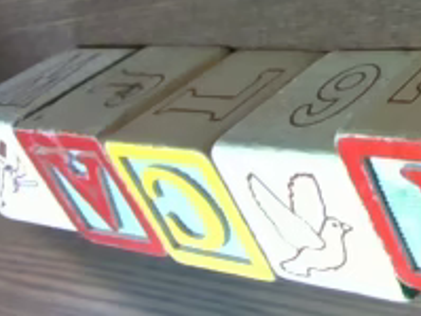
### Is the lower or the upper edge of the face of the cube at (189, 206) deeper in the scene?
the lower edge

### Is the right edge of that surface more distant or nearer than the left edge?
nearer

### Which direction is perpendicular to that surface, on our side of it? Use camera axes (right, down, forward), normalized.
(-0.73, 0.55, -0.40)

